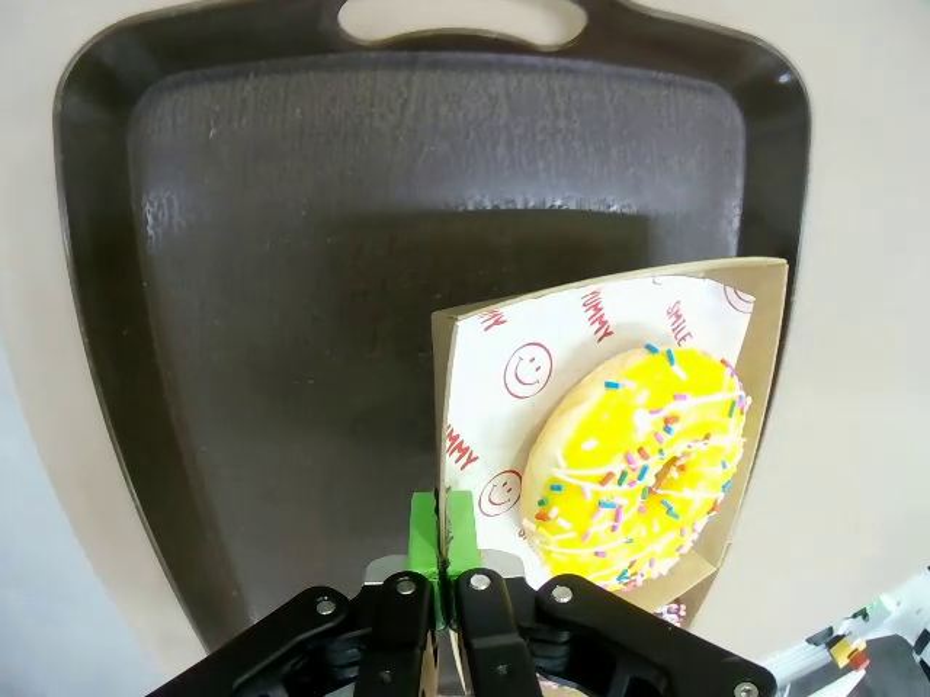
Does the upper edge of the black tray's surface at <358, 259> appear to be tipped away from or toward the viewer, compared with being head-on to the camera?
Toward the viewer
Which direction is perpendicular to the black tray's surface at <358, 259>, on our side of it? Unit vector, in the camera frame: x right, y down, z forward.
(0.17, 0.36, -0.92)
